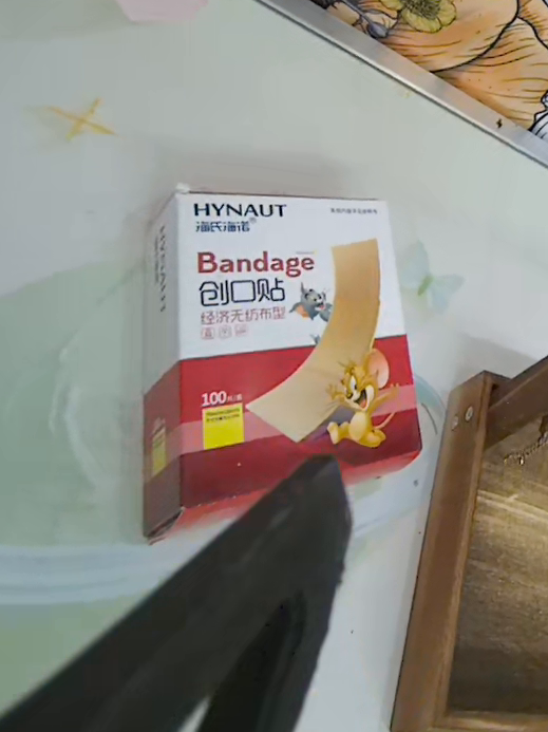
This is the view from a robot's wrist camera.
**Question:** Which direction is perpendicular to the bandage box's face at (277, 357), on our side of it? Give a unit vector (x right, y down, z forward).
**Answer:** x=0.33, y=-0.30, z=-0.89

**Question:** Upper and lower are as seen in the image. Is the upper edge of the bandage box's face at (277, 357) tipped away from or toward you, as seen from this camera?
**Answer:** Away.

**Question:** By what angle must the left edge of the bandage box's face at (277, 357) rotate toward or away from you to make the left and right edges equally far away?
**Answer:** Turn it 20° away from me.

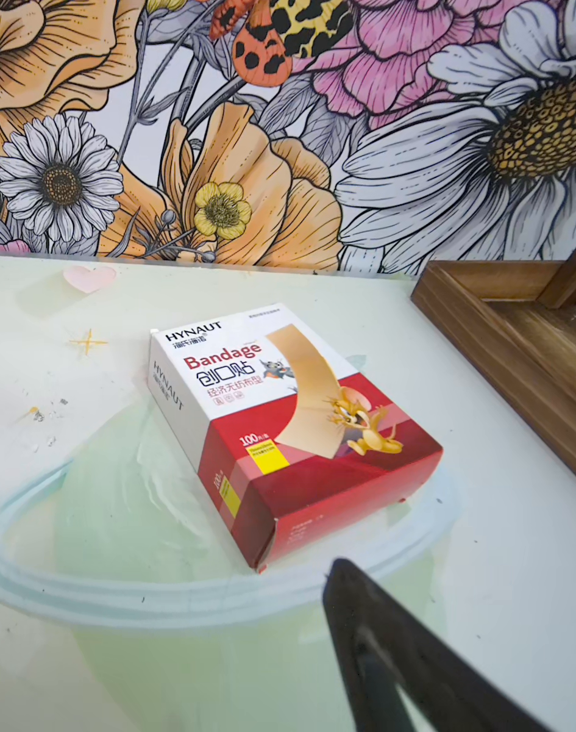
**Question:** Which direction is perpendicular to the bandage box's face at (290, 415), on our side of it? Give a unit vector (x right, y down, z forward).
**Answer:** x=0.26, y=-0.75, z=-0.61

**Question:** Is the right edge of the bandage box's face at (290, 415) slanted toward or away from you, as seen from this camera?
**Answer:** Away.

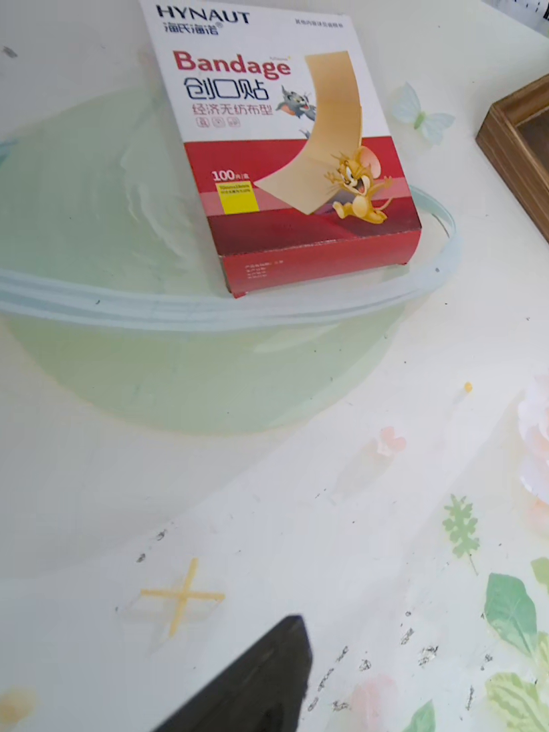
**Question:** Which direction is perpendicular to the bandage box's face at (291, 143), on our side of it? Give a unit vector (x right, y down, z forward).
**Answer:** x=-0.05, y=-0.24, z=-0.97

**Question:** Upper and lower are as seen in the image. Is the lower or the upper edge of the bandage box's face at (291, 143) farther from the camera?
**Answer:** Upper.

